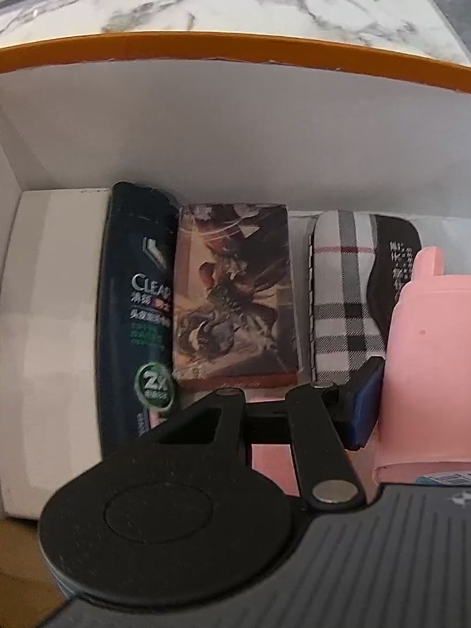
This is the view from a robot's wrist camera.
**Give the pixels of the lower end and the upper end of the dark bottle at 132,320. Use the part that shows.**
135,455 and 151,186

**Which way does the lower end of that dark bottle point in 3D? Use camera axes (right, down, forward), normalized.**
[0.01, 0.93, -0.36]

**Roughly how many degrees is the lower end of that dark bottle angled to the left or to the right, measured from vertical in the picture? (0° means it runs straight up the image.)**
left by 3°

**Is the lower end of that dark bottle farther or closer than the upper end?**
closer

